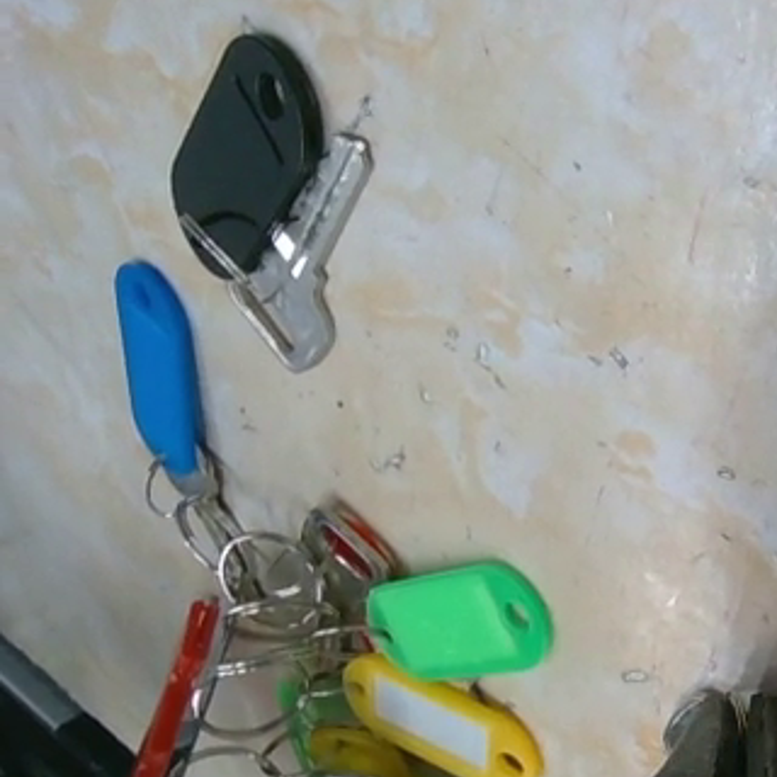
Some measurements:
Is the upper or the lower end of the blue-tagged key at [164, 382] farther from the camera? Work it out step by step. Ends: lower [183, 494]; upper [143, 263]
Axis, upper to lower (right, down, forward): x=-0.01, y=0.89, z=0.45
Result: The lower end
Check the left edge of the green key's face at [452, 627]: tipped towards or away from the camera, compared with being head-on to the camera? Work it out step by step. Normal (right, down, forward): x=-0.71, y=0.32, z=-0.63
Result: Away from the camera
